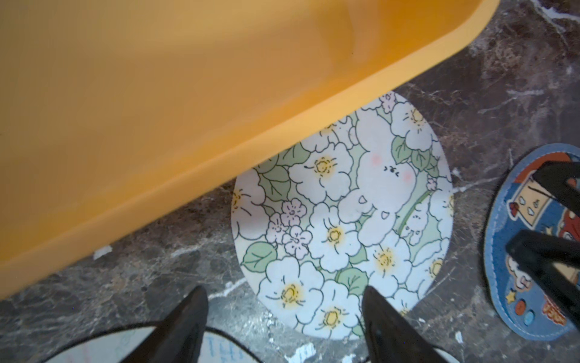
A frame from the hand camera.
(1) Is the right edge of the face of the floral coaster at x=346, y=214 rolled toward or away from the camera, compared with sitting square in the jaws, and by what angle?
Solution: away from the camera by 12 degrees
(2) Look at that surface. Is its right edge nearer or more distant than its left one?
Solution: more distant
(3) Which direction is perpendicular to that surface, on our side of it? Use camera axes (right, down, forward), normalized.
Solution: [0.24, 0.04, -0.97]
